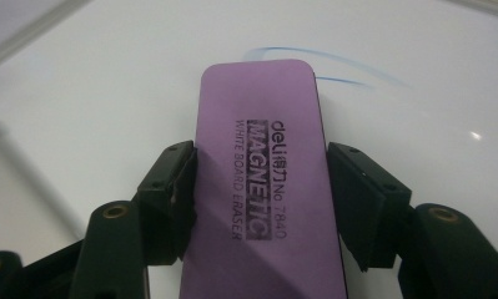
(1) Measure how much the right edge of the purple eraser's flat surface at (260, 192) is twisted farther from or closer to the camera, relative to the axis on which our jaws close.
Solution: 5° closer to the camera
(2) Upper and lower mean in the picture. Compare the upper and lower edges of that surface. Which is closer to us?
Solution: The lower edge
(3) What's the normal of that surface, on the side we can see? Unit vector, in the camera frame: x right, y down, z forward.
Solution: [-0.02, -0.41, -0.91]
